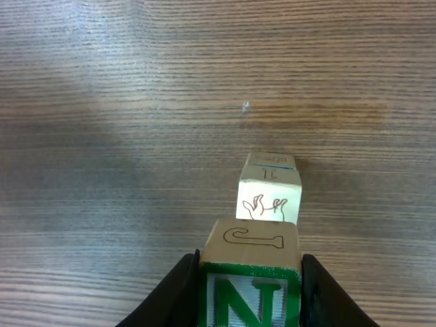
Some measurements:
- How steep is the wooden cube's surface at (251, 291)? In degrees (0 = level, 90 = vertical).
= 8 deg
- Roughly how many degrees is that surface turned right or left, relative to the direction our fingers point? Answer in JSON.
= {"direction": "left", "degrees": 4}
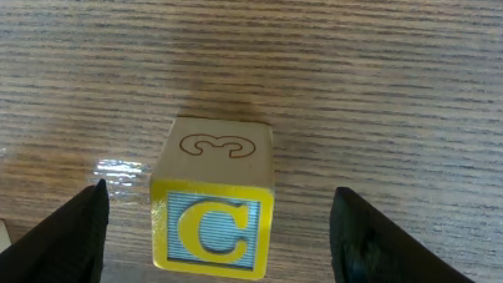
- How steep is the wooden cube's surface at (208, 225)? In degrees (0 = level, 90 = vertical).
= 2 deg
